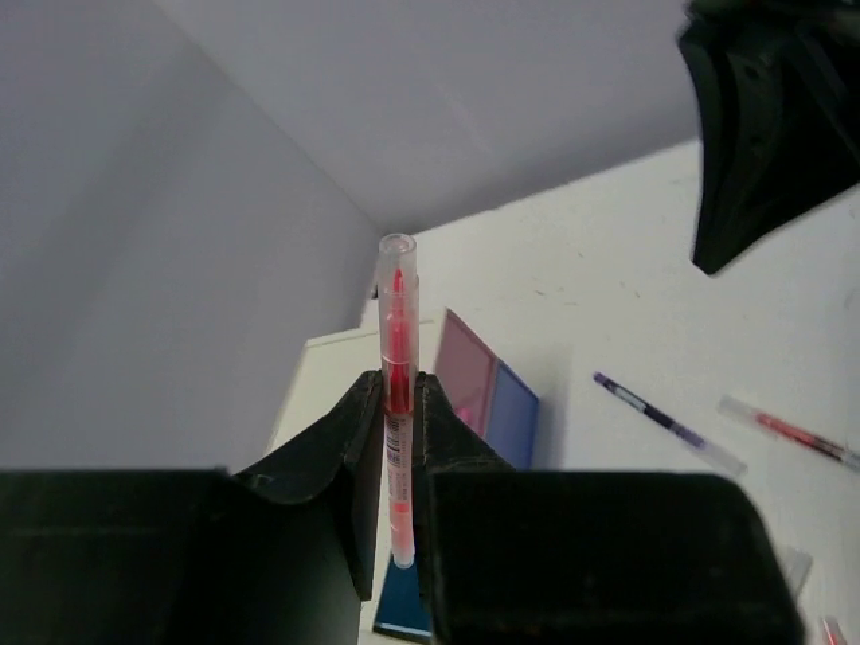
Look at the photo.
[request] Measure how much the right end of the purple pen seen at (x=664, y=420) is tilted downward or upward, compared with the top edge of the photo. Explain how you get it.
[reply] Ends: right (x=743, y=473); left (x=594, y=374)
Result: Down by 34°
